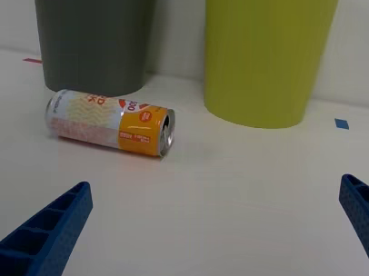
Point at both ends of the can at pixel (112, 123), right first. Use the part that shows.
(174, 135) and (46, 110)
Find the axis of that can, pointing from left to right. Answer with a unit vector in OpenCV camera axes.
x=0.96, y=0.19, z=-0.22
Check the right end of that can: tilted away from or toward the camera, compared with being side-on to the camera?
toward
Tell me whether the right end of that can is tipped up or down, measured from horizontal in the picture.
down
